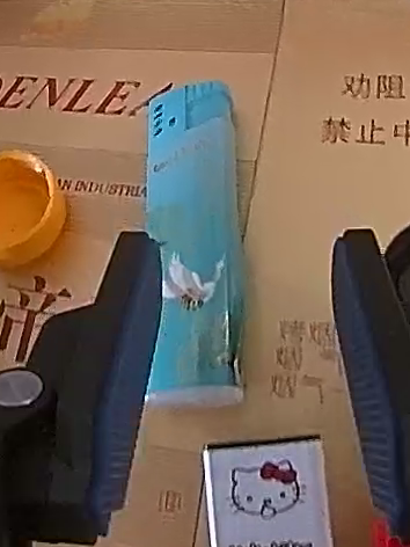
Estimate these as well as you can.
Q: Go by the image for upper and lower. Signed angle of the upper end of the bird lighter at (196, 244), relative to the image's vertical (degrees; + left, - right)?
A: 4
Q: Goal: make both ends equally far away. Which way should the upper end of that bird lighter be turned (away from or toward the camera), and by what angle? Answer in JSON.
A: {"turn": "toward", "degrees": 27}
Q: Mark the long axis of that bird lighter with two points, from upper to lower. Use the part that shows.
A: (186, 81) and (208, 406)
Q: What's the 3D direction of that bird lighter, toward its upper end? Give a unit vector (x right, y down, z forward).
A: [-0.07, -0.92, 0.39]
